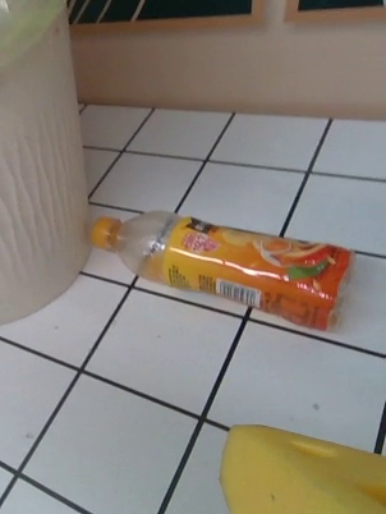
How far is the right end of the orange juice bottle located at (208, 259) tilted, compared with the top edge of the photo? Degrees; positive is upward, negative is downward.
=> -14
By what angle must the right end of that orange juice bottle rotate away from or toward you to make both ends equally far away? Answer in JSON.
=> {"turn": "away", "degrees": 16}
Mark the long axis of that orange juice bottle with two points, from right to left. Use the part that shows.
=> (346, 295) and (92, 230)
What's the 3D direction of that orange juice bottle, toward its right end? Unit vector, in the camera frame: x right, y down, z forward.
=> x=0.92, y=0.26, z=-0.29
